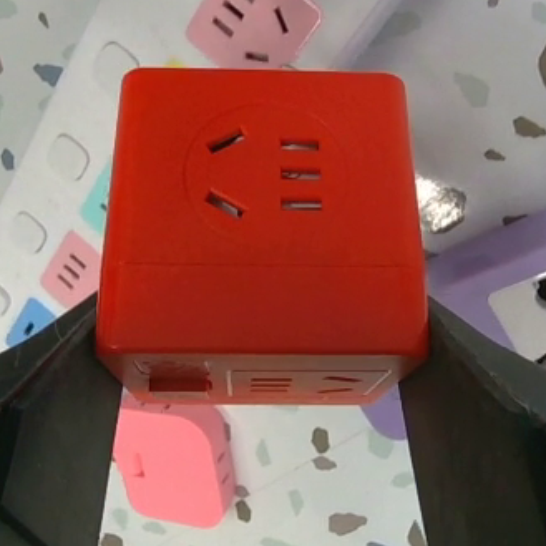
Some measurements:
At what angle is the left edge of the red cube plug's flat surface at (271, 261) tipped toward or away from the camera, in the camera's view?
Toward the camera by 4°.

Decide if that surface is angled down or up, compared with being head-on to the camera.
Up.

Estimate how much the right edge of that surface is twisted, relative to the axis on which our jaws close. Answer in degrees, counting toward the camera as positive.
-3

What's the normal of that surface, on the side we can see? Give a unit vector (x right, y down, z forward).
(0.06, -0.35, -0.93)

